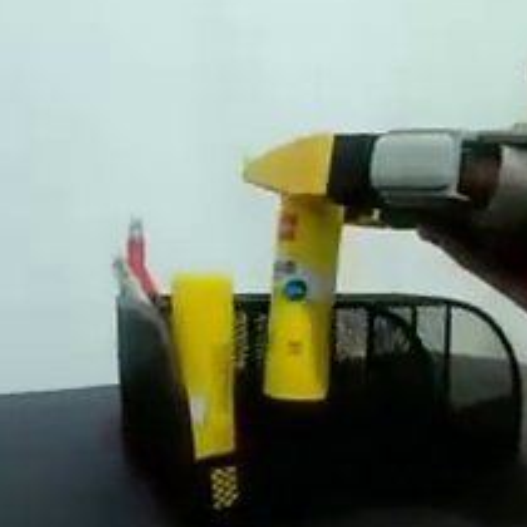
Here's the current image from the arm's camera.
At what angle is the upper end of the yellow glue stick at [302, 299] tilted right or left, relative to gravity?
4° right
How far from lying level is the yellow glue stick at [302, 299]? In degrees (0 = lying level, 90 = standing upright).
86°
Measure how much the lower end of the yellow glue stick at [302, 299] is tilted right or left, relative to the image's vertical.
5° left
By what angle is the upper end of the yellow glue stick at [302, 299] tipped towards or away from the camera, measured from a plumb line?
1° away from the camera
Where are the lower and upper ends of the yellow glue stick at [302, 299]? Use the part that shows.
[295, 401] and [313, 198]
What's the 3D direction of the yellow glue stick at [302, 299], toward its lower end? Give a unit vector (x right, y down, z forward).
[-0.09, 0.99, -0.04]
